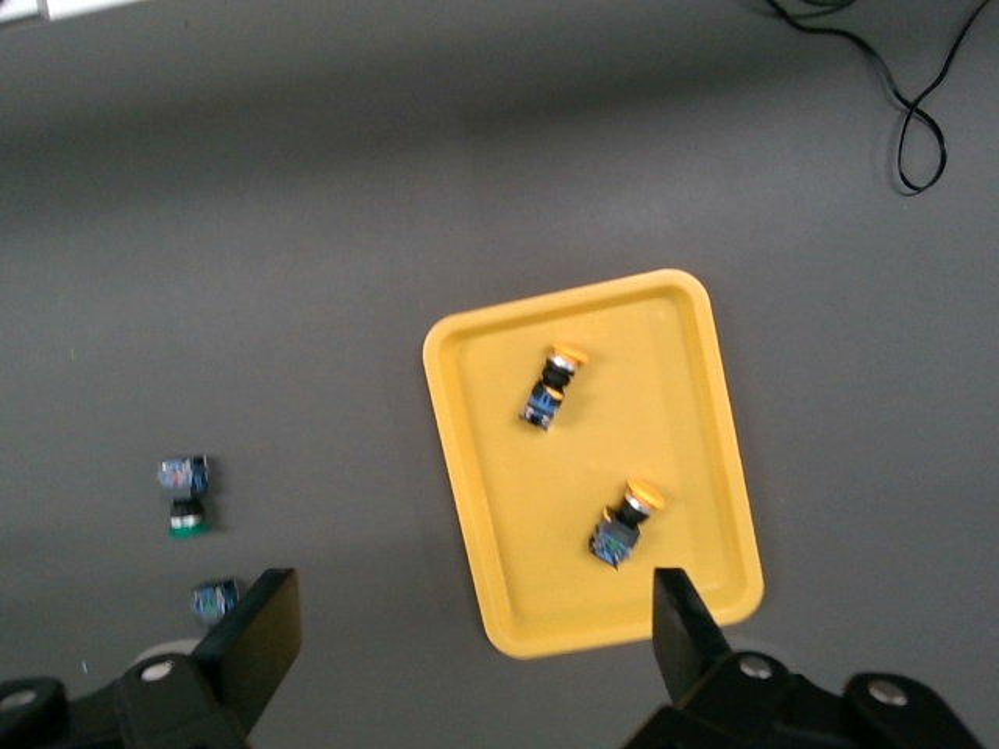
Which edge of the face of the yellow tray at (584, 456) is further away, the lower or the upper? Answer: Lower
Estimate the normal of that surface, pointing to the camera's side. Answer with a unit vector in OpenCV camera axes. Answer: (-0.09, 0.08, -0.99)
